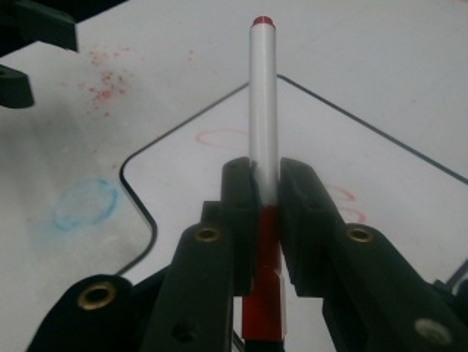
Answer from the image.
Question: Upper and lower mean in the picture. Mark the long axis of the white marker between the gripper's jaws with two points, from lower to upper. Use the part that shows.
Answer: [266, 206] and [261, 16]

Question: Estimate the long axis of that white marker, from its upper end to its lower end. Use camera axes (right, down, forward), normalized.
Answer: (0.00, 0.96, -0.27)

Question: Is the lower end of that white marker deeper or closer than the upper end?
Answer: closer

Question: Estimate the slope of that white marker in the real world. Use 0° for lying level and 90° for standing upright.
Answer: 22°

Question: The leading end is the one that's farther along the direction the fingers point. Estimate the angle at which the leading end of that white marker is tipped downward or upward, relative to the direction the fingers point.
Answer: 57° upward

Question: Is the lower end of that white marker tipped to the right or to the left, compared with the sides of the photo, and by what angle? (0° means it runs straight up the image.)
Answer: 2° to the right

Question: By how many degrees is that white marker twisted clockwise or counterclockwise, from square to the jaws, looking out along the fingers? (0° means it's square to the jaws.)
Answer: 0°

